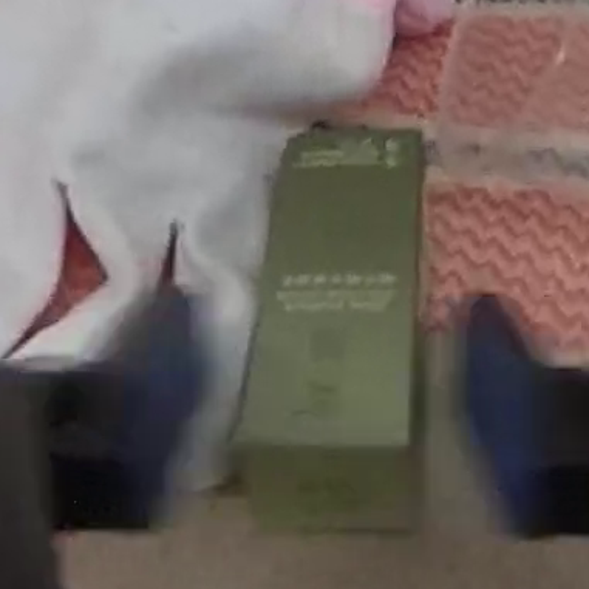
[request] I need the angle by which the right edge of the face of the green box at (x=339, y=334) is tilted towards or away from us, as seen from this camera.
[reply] 7 degrees towards.
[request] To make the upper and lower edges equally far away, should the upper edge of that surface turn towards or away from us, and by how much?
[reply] Turn it 36 degrees towards us.
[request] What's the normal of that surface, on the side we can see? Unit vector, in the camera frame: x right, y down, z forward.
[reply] (-0.13, -0.61, -0.78)
